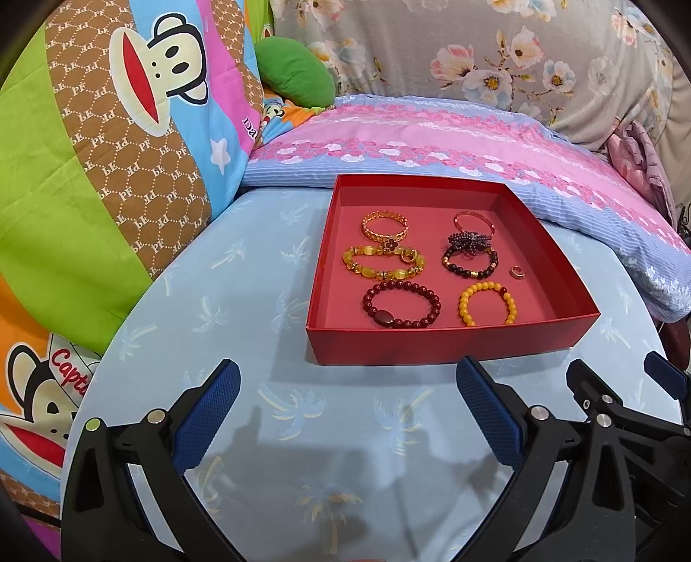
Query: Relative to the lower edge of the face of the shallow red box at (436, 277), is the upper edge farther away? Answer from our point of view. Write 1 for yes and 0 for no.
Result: 1
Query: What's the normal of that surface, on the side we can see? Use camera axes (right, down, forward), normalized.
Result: x=-0.05, y=-0.70, z=-0.71
